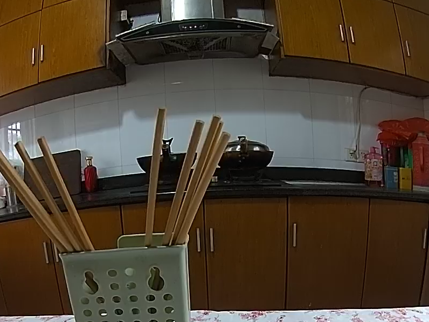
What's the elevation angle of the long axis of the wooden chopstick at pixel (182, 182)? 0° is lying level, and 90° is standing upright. 63 deg
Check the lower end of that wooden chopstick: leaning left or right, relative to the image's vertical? left
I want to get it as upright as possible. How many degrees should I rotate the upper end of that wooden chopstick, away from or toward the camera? turn it away from the camera by 22 deg
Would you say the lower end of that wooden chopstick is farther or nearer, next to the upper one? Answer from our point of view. farther
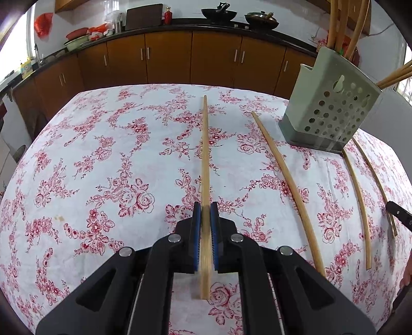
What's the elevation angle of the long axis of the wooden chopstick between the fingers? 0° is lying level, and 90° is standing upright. 1 deg
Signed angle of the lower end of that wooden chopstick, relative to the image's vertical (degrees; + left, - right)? 0
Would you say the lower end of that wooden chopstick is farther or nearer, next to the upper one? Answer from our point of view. nearer
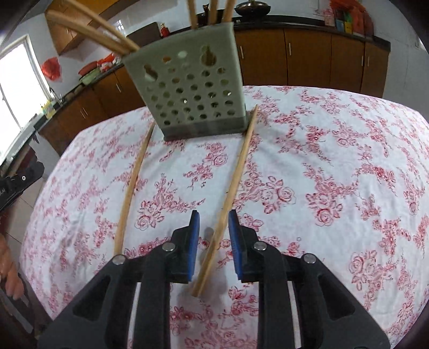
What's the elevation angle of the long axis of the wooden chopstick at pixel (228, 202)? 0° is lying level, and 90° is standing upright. 1 deg
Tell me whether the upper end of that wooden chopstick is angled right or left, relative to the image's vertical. right
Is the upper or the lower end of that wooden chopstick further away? the upper end
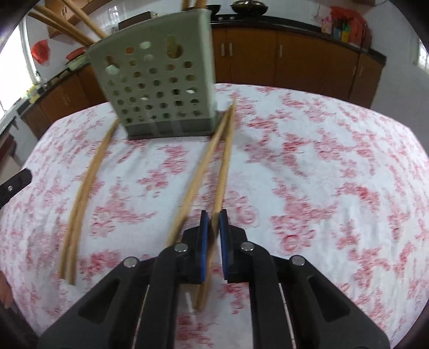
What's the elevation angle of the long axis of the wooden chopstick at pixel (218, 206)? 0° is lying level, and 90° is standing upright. 1 deg
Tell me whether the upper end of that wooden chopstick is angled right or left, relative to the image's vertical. right
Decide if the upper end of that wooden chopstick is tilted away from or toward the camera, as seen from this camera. away from the camera
